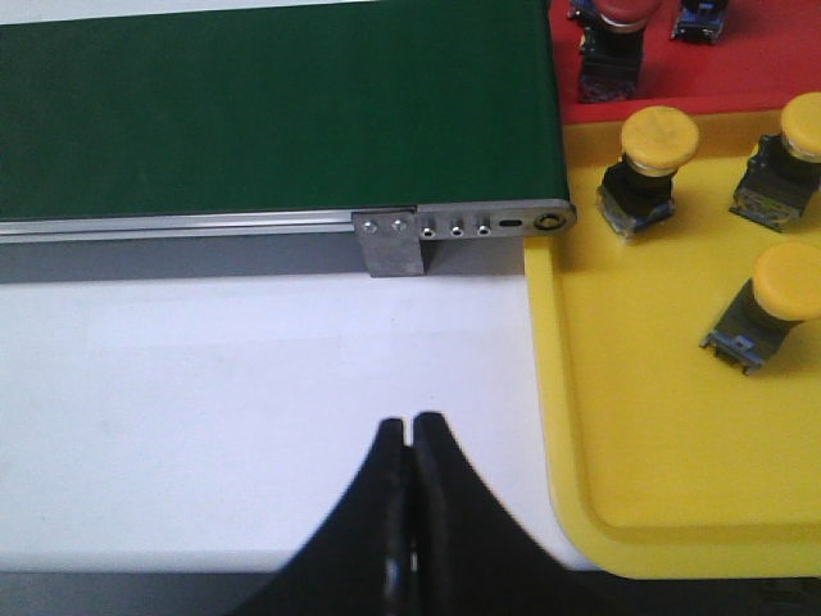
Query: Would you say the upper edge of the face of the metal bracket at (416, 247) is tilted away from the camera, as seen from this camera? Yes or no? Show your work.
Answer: Normal (right, down, forward): [-0.03, 0.92, -0.40]
Result: no
